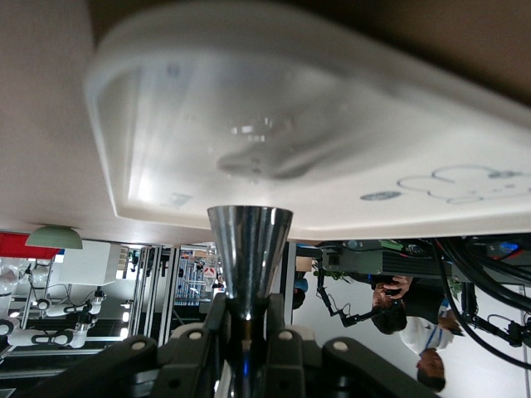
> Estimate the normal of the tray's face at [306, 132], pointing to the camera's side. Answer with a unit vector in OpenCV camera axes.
[-0.08, 0.98, -0.19]
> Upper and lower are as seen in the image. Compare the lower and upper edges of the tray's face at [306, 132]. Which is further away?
Lower.
